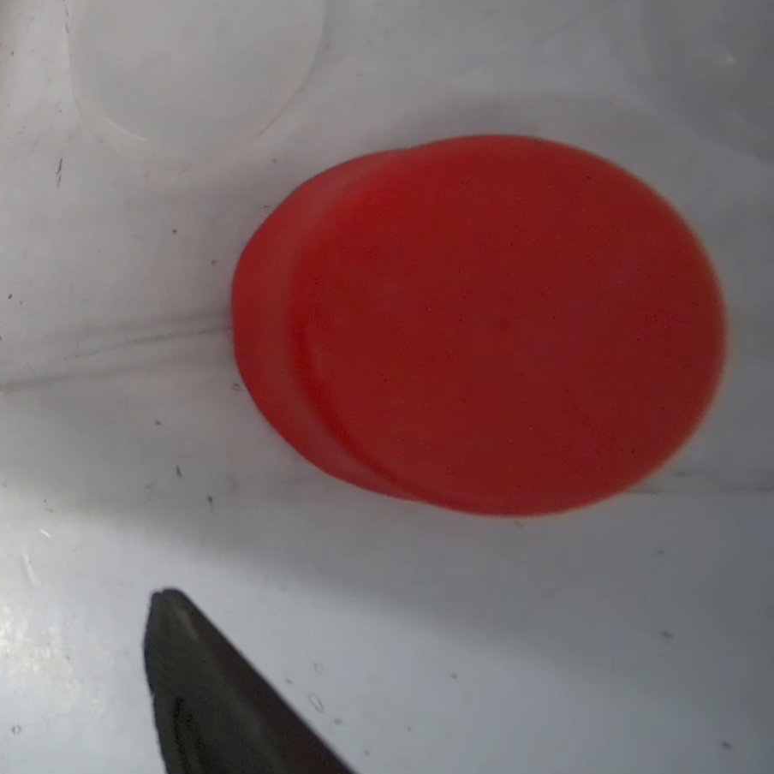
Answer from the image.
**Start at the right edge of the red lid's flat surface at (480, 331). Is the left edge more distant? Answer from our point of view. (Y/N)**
N

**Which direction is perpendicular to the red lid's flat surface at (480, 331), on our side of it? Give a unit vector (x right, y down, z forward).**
[0.35, 0.11, -0.93]

